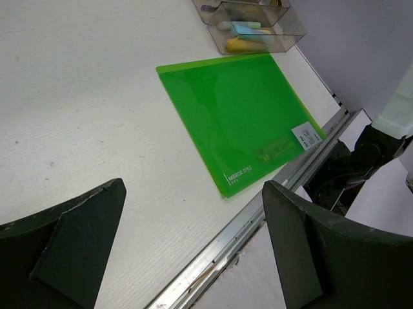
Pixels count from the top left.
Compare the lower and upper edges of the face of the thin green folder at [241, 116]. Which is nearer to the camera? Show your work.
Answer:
Normal (right, down, forward): (0.45, -0.38, -0.81)
Result: Lower
